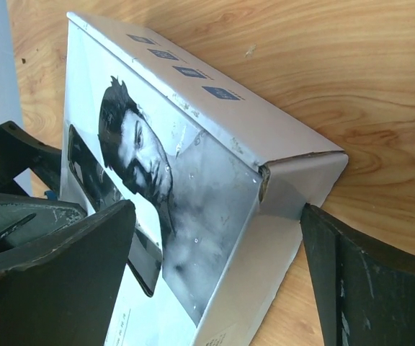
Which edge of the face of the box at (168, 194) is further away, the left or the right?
Left

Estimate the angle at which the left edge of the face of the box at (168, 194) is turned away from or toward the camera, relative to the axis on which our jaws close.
44 deg away

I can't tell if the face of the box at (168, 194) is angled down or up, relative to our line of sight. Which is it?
Down

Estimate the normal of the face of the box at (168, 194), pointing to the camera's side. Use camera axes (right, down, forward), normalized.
[-0.76, 0.13, -0.64]

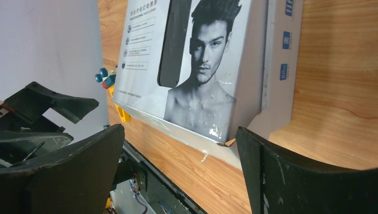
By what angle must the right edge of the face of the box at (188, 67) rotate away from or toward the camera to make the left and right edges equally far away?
Turn it 49 deg away from the camera

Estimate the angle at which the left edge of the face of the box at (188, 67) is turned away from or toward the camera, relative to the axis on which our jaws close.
47 deg away

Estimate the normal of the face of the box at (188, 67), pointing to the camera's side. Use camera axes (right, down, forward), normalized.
[-0.74, -0.06, -0.67]

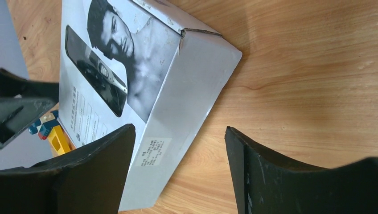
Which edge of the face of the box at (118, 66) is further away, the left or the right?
Left

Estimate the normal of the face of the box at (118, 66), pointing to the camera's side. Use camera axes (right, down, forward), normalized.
[-0.61, 0.21, -0.76]

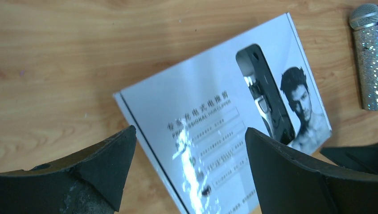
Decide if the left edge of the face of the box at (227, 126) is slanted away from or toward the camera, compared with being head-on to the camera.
Toward

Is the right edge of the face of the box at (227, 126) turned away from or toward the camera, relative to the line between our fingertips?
Away

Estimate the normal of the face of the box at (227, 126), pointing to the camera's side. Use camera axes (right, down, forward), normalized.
[0.35, -0.03, -0.94]

